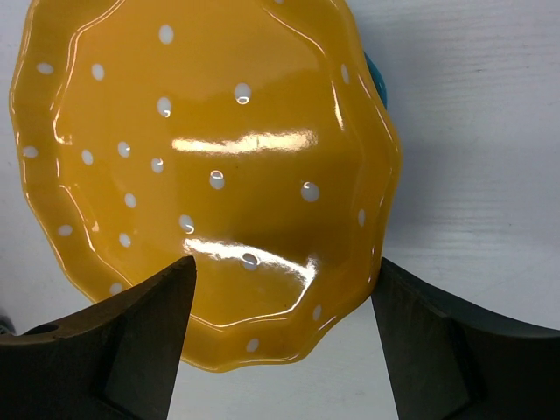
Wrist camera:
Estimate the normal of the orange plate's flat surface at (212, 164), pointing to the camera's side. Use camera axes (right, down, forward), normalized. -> [-0.33, 0.22, -0.92]
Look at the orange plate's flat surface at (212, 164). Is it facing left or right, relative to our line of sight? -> left
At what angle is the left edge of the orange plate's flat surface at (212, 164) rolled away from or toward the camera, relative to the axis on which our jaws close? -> away by 19°
